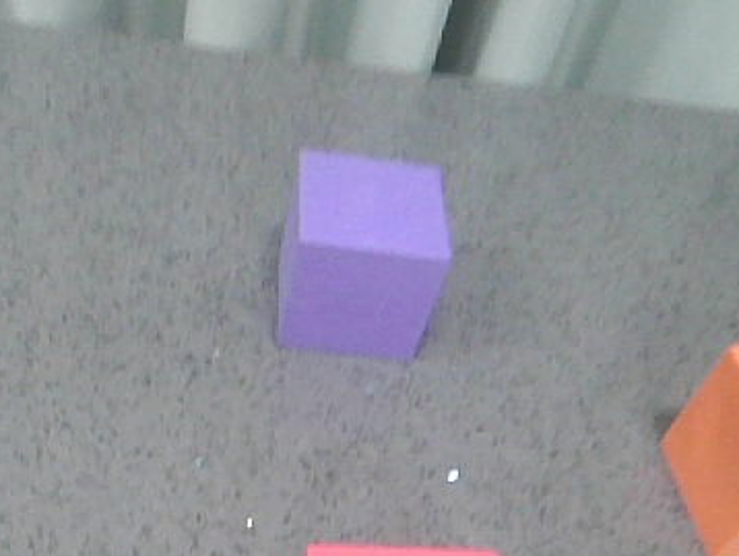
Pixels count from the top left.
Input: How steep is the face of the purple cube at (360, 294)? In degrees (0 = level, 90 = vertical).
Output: 89 degrees
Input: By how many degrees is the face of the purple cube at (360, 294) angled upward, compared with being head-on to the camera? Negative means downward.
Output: -44
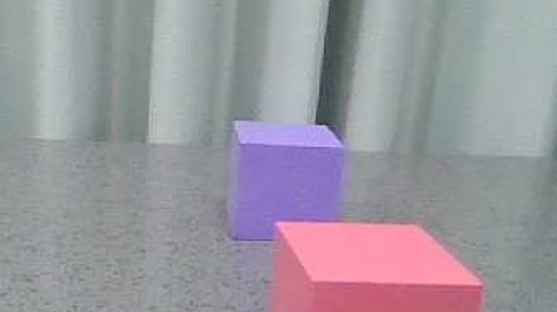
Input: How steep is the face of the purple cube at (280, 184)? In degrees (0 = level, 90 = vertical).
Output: 89 degrees
